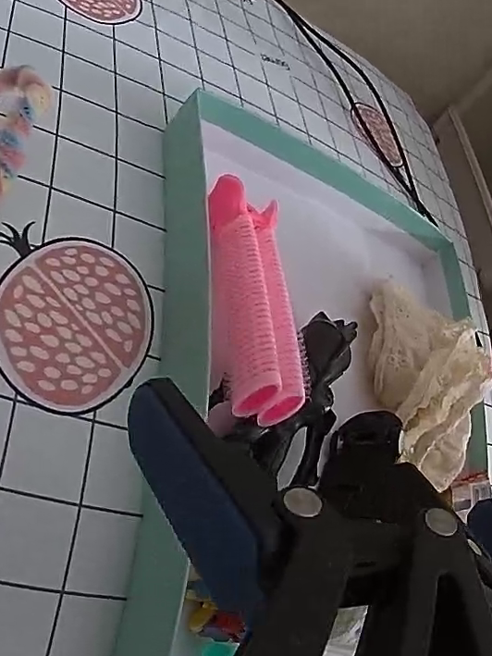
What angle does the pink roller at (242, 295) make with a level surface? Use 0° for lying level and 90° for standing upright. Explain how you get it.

Ends: upper (220, 175); lower (253, 415)
Axis, lower to upper (right, down, forward): x=-0.11, y=-0.77, z=0.63
Up: x=0.66, y=-0.35, z=-0.67
Result: 13°

